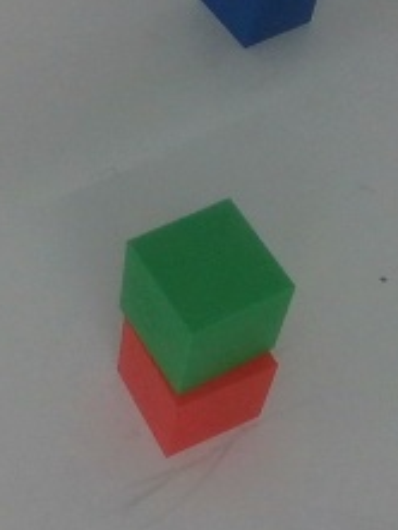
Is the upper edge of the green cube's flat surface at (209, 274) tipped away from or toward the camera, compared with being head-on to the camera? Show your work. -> Normal (right, down, forward): (0.08, -0.50, -0.86)
Result: Away from the camera
